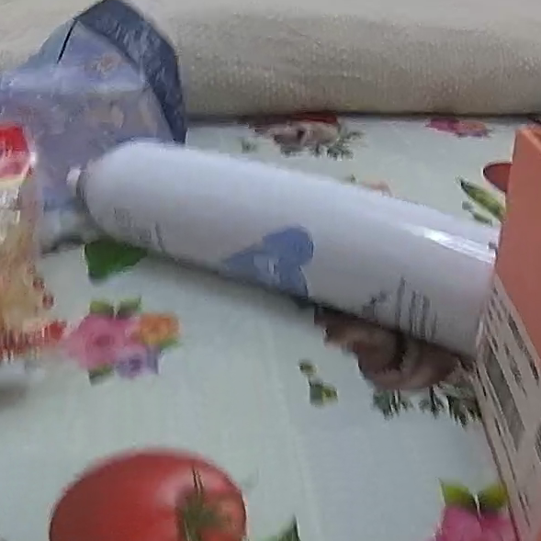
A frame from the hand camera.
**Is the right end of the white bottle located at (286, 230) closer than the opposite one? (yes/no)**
Yes

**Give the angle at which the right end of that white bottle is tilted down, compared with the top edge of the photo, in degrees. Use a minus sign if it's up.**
16

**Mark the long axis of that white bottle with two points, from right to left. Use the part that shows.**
(490, 302) and (75, 179)

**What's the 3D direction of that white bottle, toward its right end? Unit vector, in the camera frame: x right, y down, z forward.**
[0.87, 0.28, -0.40]

